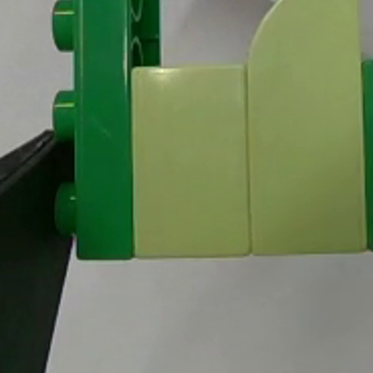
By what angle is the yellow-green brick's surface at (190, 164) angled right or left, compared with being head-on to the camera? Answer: Left by 11°
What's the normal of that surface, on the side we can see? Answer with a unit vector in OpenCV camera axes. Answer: [-0.19, 0.01, -0.98]
